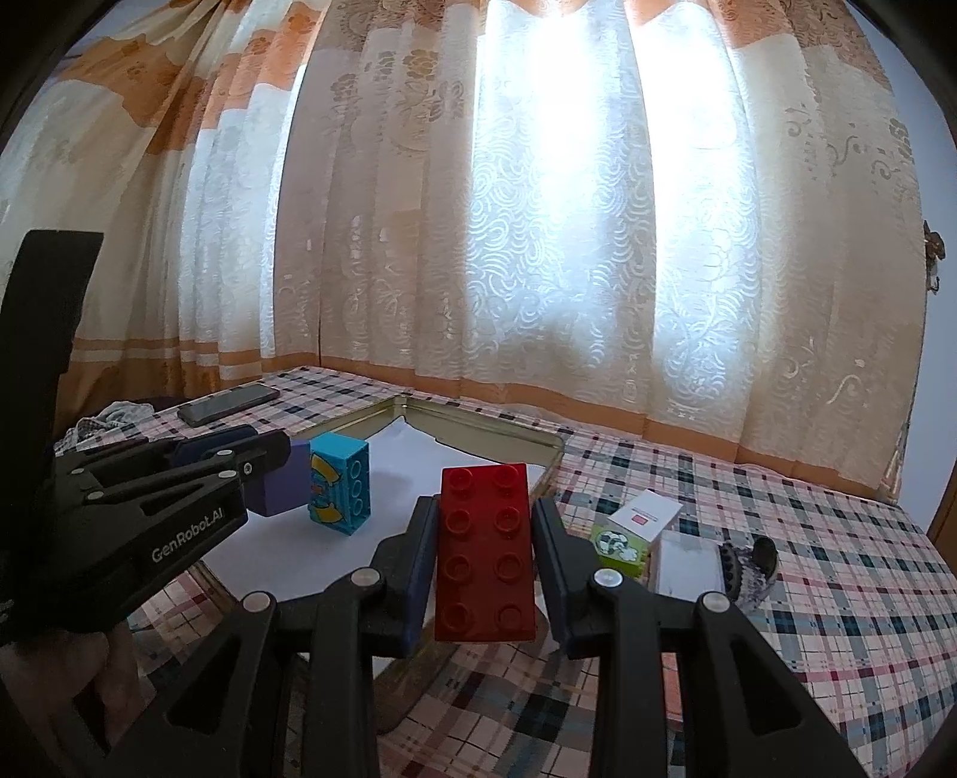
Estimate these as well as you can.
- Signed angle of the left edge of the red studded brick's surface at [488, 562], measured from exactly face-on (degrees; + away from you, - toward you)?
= 3
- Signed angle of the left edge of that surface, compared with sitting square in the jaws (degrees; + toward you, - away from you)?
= -4
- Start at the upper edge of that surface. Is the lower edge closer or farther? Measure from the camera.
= closer
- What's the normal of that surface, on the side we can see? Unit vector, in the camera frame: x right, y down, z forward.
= [-0.08, -0.63, -0.77]
